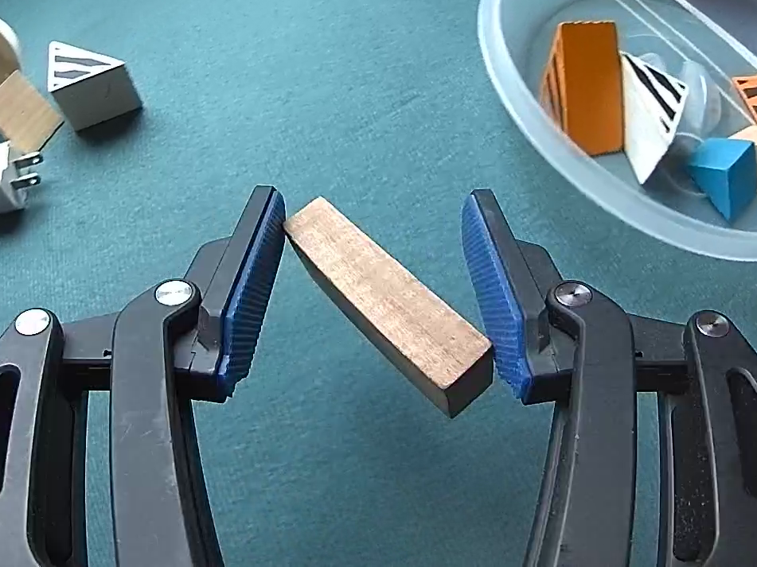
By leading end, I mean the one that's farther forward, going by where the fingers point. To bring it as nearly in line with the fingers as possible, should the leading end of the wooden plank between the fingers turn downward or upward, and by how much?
turn it down by 10°
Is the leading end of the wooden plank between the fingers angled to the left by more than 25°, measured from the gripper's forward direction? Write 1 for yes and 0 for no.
1
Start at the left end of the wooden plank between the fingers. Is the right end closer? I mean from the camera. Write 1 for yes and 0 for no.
1
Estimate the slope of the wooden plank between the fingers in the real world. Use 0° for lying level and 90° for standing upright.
15°
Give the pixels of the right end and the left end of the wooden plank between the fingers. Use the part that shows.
x=484, y=389 and x=296, y=211
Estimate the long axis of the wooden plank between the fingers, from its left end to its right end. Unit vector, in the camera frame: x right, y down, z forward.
[0.62, 0.61, -0.50]
